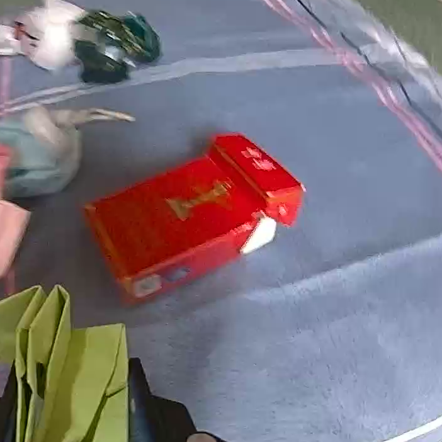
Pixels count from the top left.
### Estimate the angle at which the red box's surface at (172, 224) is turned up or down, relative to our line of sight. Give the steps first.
Normal (right, down, forward): x=0.02, y=-0.65, z=-0.76
Result: up by 40°

